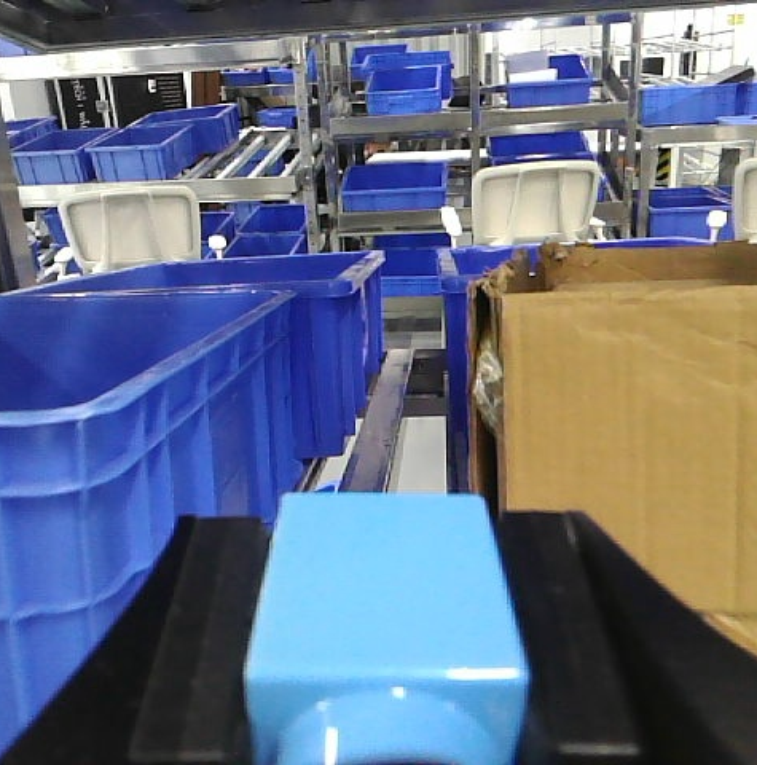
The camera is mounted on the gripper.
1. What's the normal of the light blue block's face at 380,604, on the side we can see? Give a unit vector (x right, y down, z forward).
(0.02, -0.91, -0.41)
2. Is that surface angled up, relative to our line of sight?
Yes
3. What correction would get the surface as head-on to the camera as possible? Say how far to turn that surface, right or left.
Turn it left by 2 degrees
